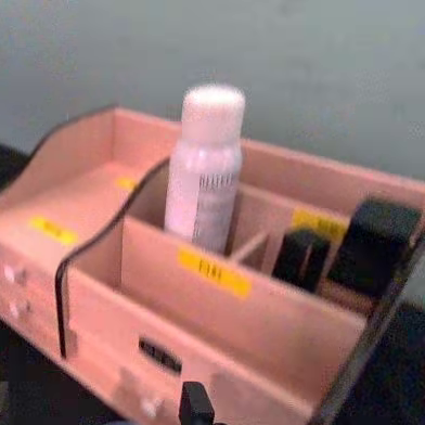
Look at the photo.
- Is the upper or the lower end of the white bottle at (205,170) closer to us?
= The upper end
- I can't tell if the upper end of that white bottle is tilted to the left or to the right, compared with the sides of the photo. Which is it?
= To the right
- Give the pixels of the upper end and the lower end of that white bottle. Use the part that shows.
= (220,85) and (192,249)
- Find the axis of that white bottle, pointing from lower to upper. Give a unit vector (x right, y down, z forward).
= x=0.15, y=-0.92, z=-0.37
